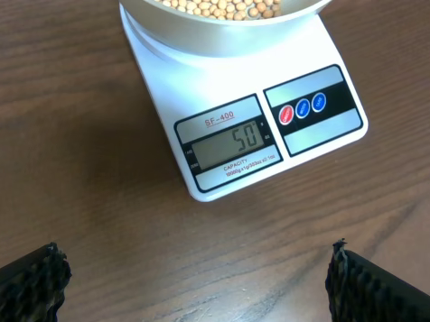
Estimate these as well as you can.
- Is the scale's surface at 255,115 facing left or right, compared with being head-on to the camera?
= Right
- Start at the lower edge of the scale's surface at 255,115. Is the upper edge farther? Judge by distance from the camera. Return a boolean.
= True
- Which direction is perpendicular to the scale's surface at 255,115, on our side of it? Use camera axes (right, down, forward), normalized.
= x=0.15, y=-0.11, z=-0.98
